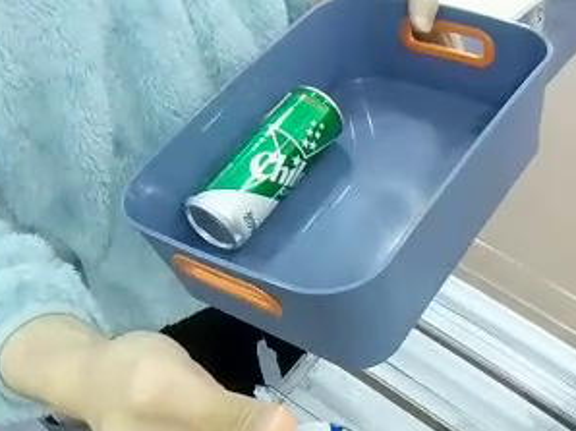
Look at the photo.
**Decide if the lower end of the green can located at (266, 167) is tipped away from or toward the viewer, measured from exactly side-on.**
Toward

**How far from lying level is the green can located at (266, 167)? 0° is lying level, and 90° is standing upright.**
1°

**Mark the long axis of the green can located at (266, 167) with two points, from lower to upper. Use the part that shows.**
(205, 240) and (329, 97)

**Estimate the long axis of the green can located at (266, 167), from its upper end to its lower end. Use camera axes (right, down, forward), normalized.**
x=-0.56, y=0.71, z=-0.42

